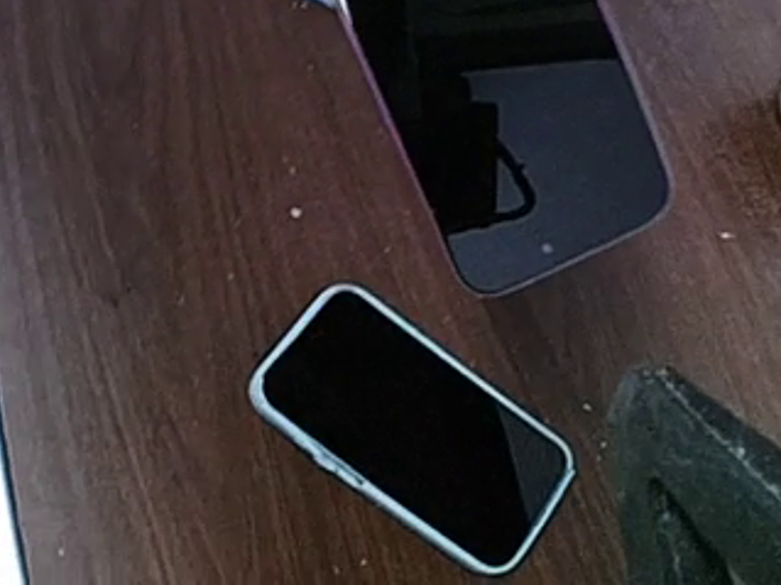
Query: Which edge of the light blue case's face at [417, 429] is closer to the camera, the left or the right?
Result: Left.
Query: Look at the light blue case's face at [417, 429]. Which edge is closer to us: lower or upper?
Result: Lower.
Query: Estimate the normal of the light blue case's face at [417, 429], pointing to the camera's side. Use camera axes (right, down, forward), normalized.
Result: [0.31, -0.31, -0.90]
